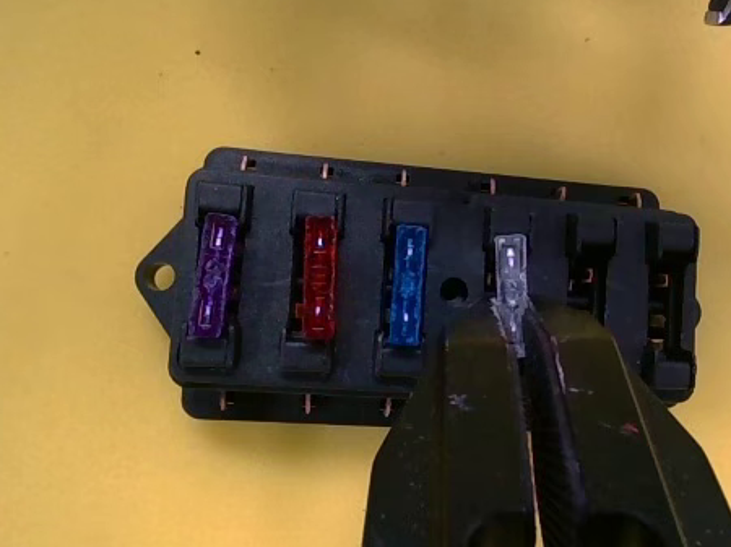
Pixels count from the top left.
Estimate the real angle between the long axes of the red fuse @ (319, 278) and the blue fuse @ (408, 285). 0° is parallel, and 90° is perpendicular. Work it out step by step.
Ends: upper (322, 217); lower (316, 340)
Axis, lower to upper (right, down, forward): x=0.04, y=-1.00, z=0.05
Other ends: upper (412, 225); lower (403, 346)
Other axis, lower to upper: x=0.08, y=-0.99, z=0.11
Result: 4 deg.
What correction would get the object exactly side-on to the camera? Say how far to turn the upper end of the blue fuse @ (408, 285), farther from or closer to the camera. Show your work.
Ends: upper (412, 225); lower (403, 346)
Axis, lower to upper (right, down, forward): x=0.08, y=-0.99, z=0.11
Result: Turn it 6 deg closer to the camera.
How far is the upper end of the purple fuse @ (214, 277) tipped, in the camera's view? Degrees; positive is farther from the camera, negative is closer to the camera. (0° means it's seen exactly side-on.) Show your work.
Ends: upper (223, 215); lower (204, 339)
Axis, lower to upper (right, down, forward): x=0.10, y=-0.98, z=0.14
Result: 6
